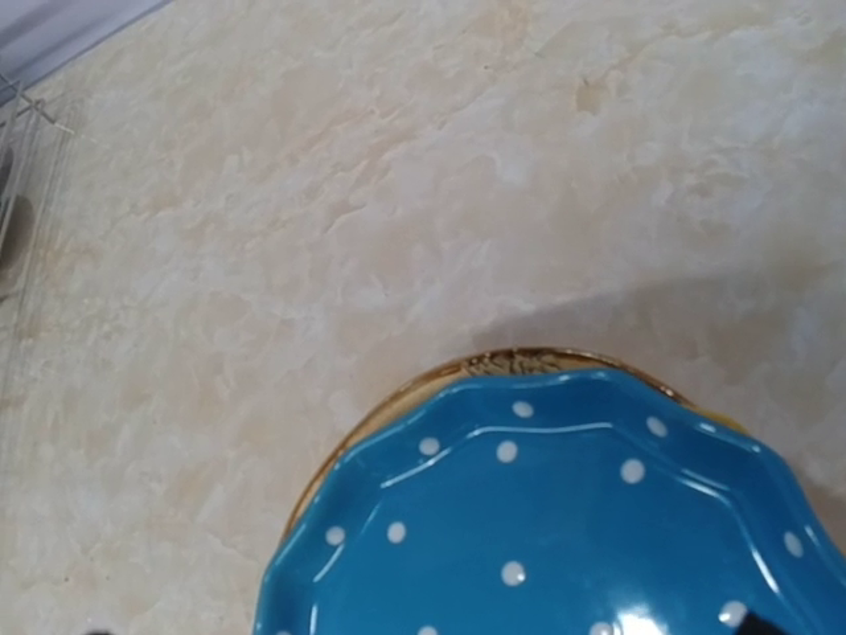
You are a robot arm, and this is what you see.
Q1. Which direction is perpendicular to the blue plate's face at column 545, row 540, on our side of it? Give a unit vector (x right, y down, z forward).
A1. (-0.51, -0.39, -0.77)

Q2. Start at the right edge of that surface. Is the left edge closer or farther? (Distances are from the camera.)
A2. farther

